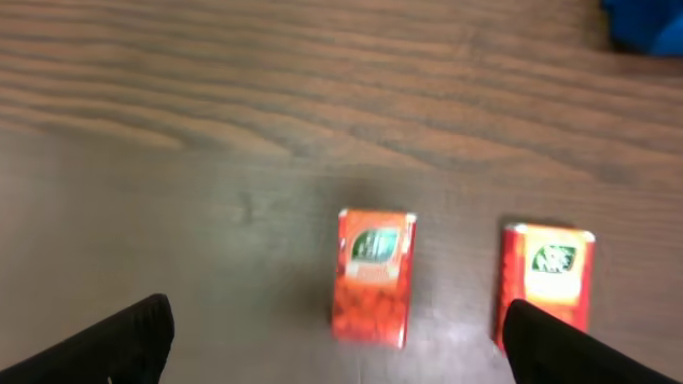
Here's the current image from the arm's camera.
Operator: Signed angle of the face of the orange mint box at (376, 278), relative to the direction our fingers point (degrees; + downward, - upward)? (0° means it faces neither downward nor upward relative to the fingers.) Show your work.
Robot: Normal (right, down, forward): [-0.05, 0.00, -1.00]
Fingers: [0.04, -0.45, 0.89]
Result: -27
